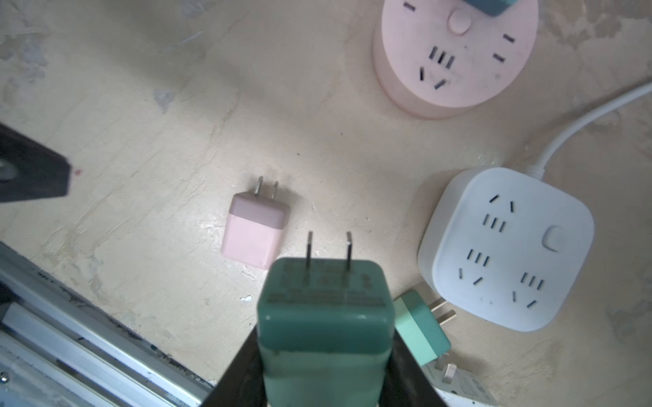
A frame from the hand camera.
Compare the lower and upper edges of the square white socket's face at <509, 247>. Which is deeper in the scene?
Lower.
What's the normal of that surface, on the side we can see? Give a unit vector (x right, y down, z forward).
[-0.01, 0.09, -1.00]
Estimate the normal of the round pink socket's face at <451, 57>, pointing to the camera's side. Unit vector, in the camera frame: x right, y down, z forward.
[-0.02, 0.10, -0.99]
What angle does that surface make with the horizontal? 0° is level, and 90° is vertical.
1 degree.
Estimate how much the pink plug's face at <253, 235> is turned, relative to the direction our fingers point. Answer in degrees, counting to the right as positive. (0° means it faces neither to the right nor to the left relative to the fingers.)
-3
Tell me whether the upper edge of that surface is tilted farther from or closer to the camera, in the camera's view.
Closer.
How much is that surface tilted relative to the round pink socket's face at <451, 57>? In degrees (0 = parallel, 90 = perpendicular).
3 degrees.
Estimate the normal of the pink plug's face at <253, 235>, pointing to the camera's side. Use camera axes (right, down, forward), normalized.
[-0.02, 0.15, -0.99]
